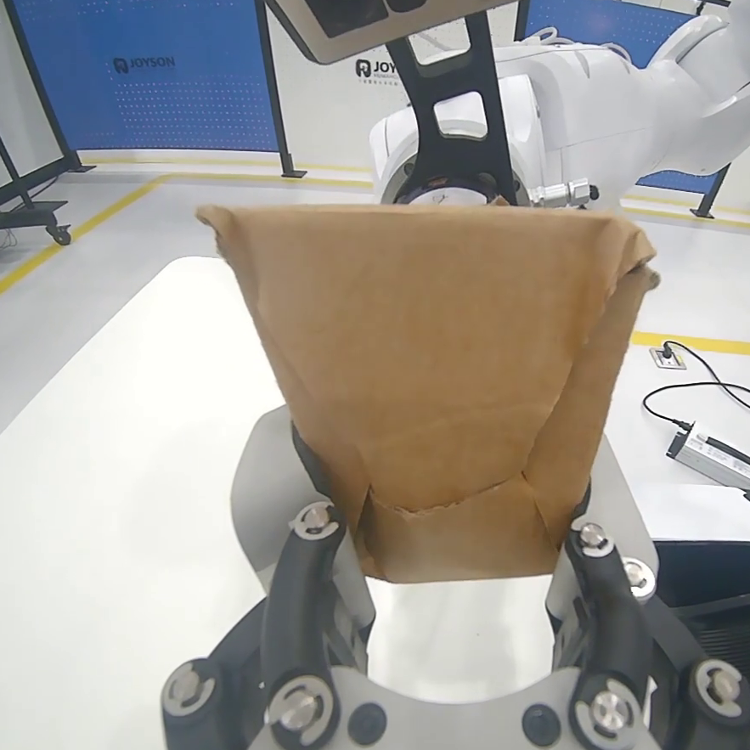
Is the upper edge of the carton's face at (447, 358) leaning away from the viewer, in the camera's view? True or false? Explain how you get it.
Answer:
Normal (right, down, forward): x=-0.15, y=0.44, z=-0.89
Result: False.
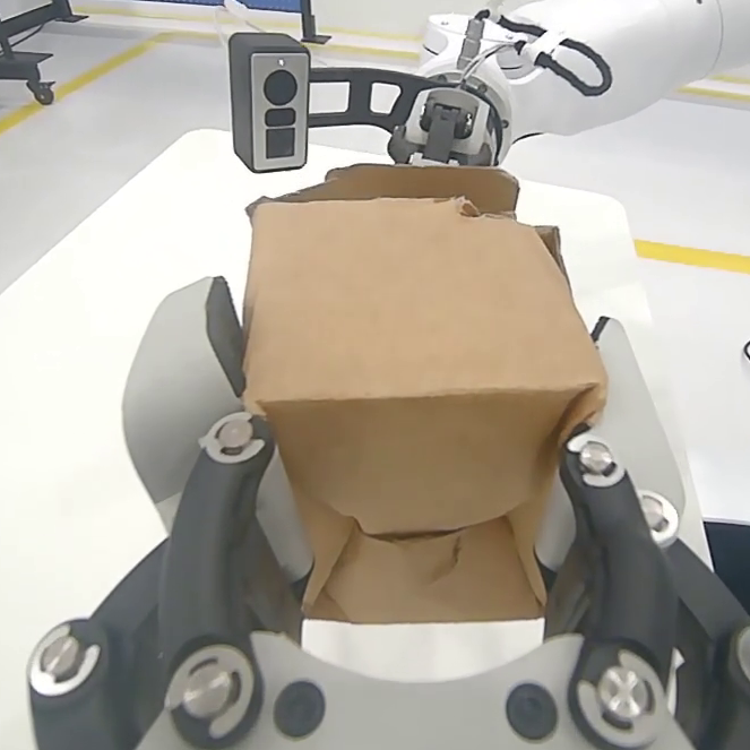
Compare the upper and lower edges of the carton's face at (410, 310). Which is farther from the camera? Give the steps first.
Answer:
Normal (right, down, forward): x=-0.02, y=-0.60, z=-0.80
Result: Upper.
